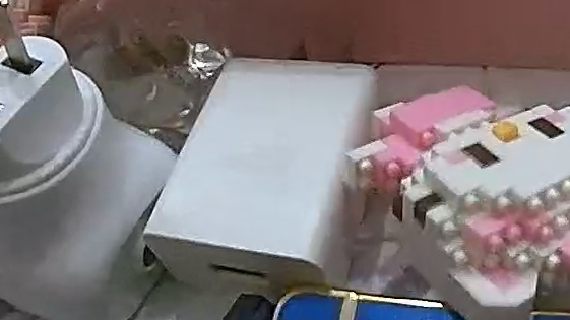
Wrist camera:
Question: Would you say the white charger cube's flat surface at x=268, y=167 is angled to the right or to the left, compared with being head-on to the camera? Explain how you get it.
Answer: Normal (right, down, forward): [-0.26, -0.59, -0.76]
Result: Left.

